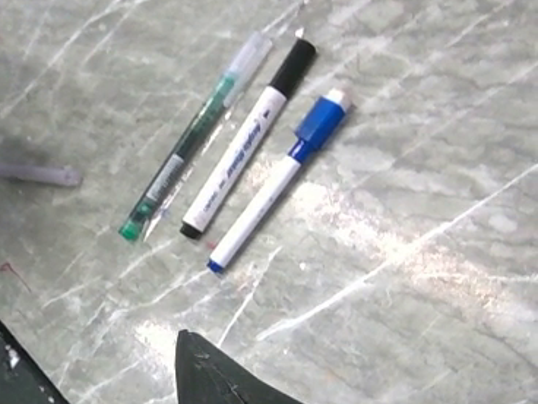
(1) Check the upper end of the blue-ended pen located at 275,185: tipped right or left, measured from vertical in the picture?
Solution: right
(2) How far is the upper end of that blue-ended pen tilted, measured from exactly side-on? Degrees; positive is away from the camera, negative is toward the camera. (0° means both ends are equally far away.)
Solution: 4
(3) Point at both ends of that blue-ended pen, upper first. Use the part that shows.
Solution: 345,92 and 211,270
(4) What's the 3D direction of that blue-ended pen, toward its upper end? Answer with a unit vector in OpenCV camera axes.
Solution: [0.59, -0.81, 0.04]
